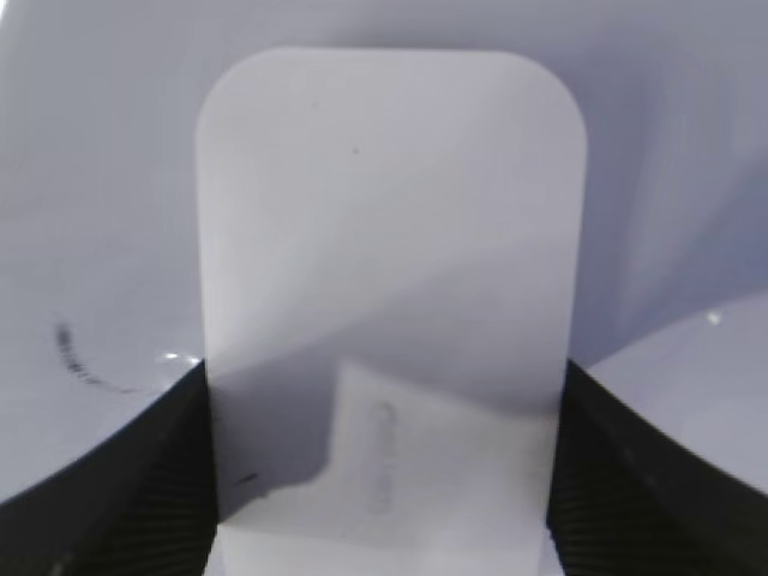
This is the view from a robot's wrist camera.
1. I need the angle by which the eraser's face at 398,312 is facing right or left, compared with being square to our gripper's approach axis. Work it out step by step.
Normal (right, down, forward): [-0.02, 0.29, -0.96]
Fingers: [-0.02, -0.45, 0.89]
Result: 2° left
